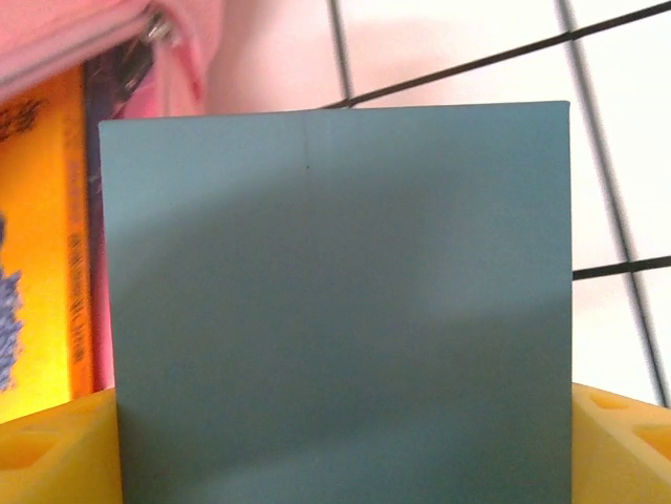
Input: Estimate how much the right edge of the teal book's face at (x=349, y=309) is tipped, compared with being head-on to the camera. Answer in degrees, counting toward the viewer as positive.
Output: -2
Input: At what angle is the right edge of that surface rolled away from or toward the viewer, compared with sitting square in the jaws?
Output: 1 degree away from the viewer
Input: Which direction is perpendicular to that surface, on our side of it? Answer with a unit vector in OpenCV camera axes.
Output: x=0.00, y=0.02, z=-1.00
